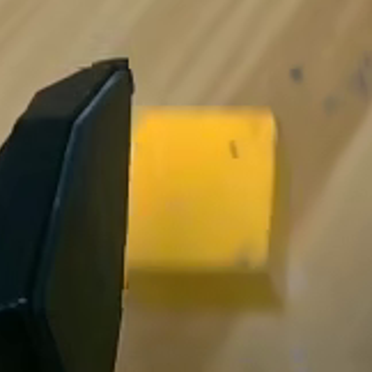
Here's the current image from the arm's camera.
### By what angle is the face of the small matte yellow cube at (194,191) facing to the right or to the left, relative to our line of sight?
11 degrees left.

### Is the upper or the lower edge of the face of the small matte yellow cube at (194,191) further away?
Upper.

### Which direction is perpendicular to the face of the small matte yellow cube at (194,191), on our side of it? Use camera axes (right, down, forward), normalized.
x=-0.18, y=-0.38, z=-0.91

